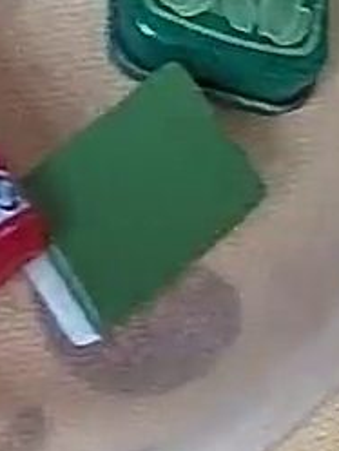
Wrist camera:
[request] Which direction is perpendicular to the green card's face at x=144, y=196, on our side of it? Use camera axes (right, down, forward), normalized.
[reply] (0.34, -0.20, -0.92)
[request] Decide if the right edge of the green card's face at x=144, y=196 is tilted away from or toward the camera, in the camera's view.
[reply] Away.
